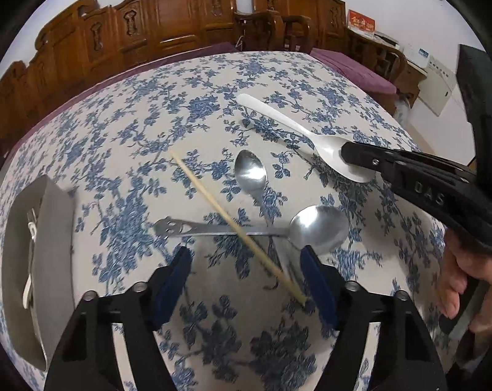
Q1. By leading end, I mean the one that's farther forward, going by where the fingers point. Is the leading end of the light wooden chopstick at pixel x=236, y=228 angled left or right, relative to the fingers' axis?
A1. Left

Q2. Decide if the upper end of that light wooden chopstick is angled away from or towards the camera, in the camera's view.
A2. Away

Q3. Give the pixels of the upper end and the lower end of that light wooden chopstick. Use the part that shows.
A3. x=169, y=149 and x=306, y=302

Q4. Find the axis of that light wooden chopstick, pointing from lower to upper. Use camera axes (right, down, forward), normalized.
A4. x=-0.66, y=-0.67, z=0.35

